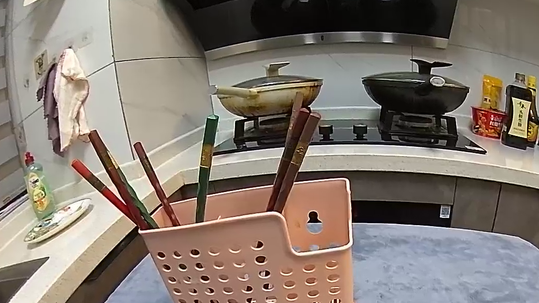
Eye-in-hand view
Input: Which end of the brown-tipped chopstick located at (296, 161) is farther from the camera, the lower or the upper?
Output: The lower end.
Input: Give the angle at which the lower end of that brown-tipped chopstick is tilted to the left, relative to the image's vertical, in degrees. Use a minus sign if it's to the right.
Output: 22
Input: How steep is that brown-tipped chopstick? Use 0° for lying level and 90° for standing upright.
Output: 63 deg.
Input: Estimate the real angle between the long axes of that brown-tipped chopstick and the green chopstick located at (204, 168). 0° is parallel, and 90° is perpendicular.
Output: 7 deg.
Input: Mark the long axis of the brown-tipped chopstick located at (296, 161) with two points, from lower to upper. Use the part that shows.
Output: (277, 211) and (316, 112)
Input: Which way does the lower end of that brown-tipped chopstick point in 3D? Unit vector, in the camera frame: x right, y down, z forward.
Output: x=-0.29, y=0.91, z=0.30
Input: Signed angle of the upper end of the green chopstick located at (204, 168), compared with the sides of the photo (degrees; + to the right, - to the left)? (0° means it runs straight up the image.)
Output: 7
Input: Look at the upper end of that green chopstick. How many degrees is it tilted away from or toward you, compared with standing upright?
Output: Toward me by 18 deg.
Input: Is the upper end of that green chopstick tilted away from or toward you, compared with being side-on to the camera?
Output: Toward me.
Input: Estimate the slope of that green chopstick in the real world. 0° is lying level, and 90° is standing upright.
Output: 65 deg.
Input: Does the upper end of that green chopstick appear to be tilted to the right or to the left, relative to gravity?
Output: To the right.
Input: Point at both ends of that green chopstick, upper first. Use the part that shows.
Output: (213, 114) and (199, 222)
